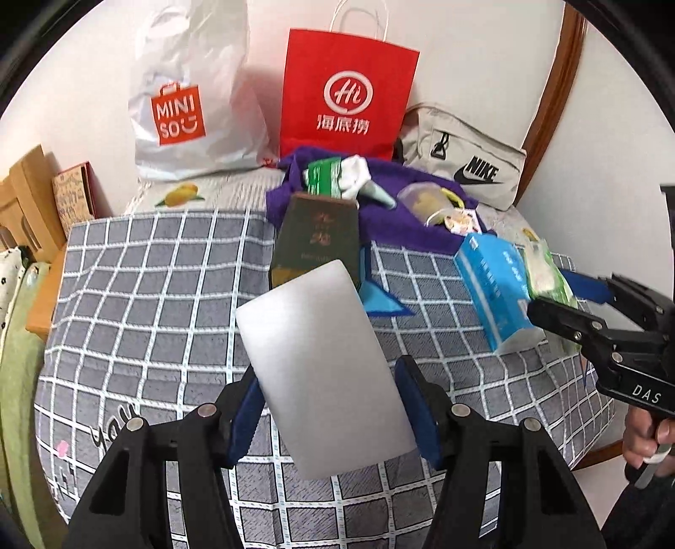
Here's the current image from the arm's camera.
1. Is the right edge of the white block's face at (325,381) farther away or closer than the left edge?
closer
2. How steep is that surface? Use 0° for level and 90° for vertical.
32°
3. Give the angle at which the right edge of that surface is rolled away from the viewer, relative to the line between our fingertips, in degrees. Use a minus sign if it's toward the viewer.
-7
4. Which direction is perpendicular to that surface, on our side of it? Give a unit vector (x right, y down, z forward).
x=-0.09, y=-0.24, z=-0.97
